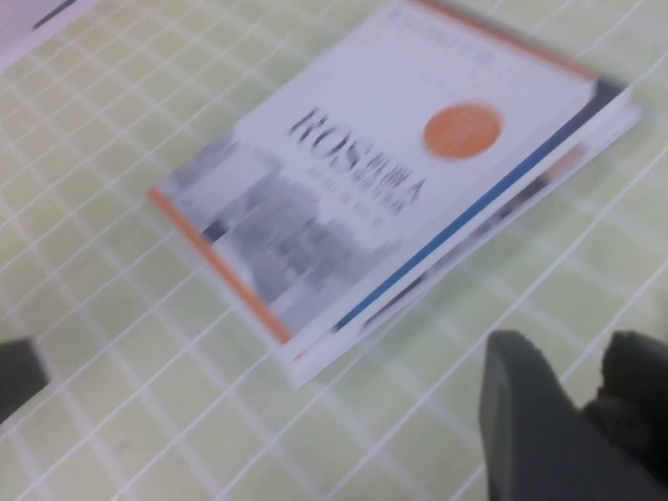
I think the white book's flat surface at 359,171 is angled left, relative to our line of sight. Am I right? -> yes
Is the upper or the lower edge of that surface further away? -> the upper edge
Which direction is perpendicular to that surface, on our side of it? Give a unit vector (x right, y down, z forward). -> x=-0.25, y=-0.56, z=-0.79
